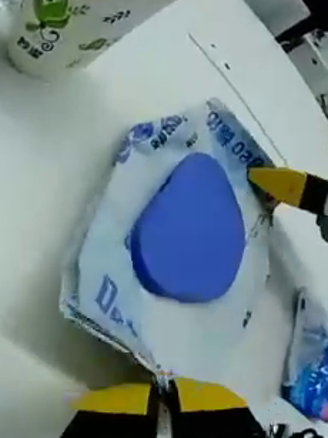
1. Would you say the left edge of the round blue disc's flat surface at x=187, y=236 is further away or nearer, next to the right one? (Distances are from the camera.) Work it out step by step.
Normal (right, down, forward): [0.64, -0.32, -0.70]
Result: nearer
